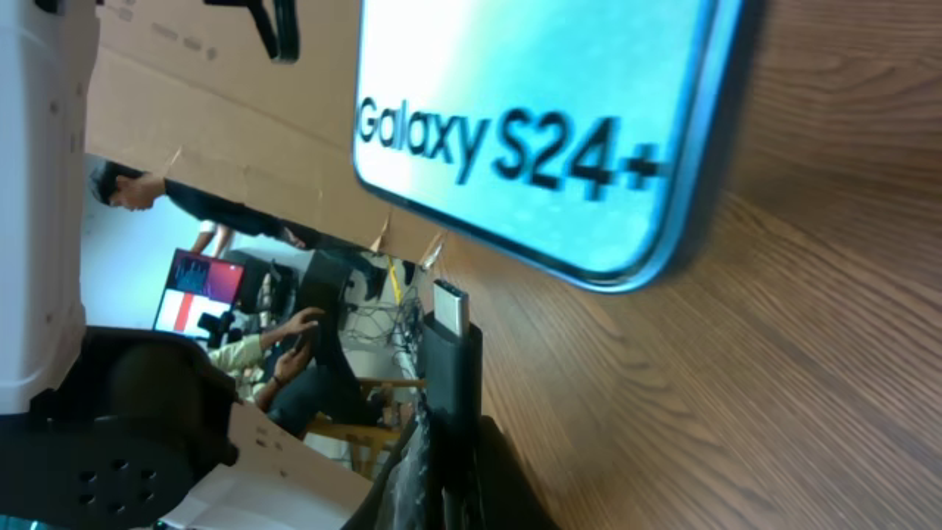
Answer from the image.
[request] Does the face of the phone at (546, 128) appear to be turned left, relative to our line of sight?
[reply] yes
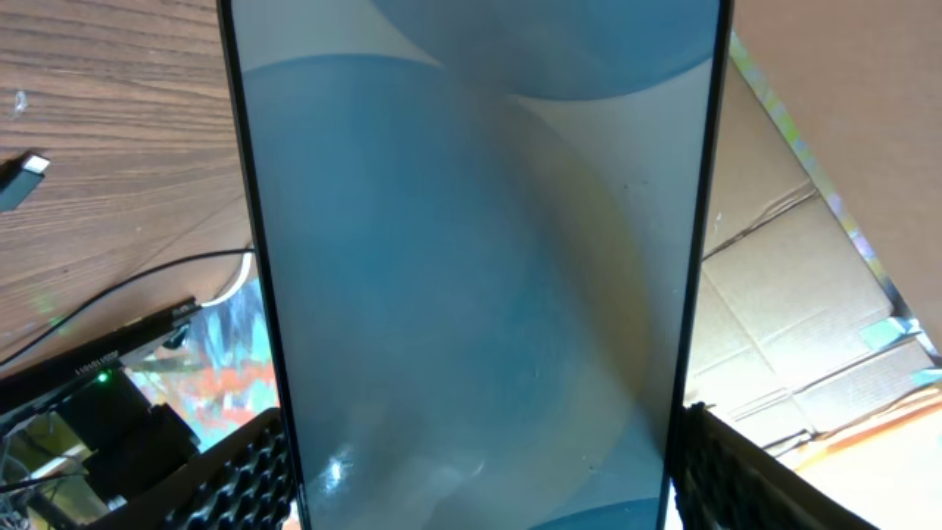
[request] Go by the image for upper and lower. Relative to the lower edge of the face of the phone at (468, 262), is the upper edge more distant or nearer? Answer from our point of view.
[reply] nearer
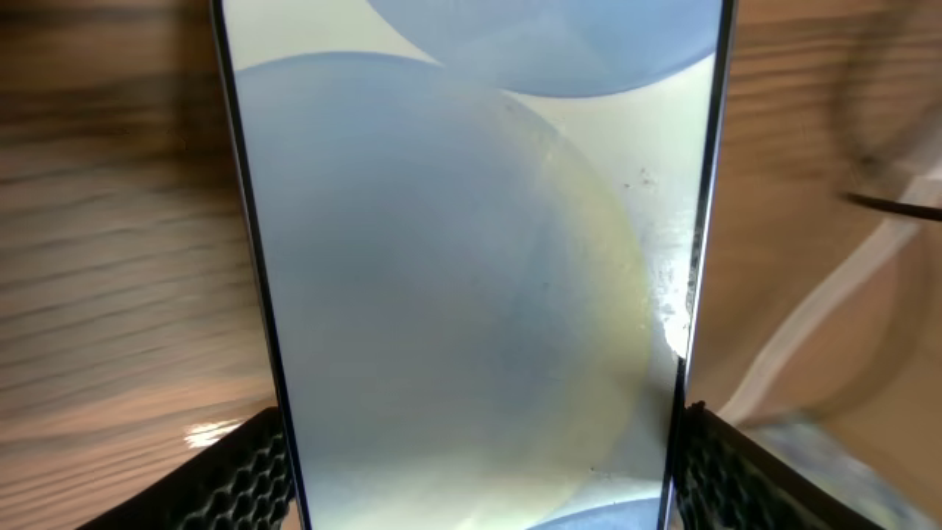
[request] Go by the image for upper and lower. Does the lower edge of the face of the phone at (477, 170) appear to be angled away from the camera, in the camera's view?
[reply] yes
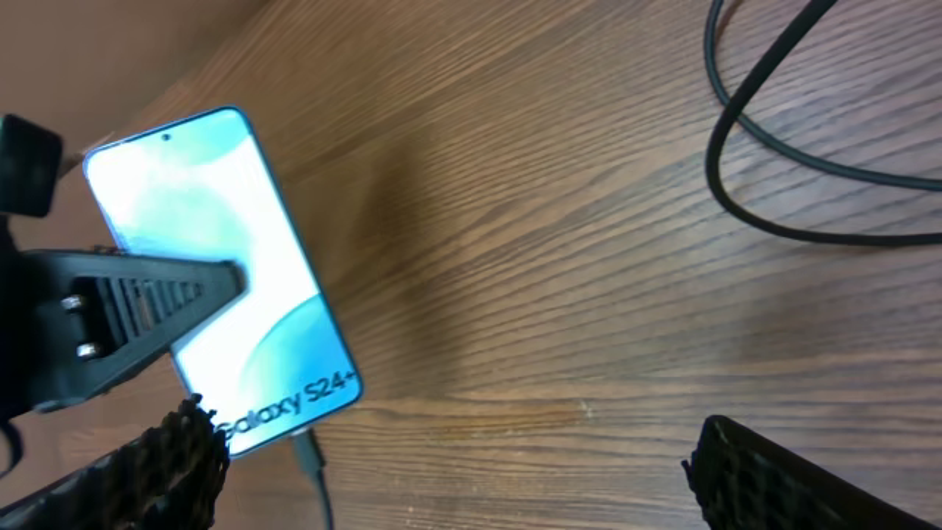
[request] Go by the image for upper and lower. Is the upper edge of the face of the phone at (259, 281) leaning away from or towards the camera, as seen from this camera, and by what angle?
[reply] towards by 2°
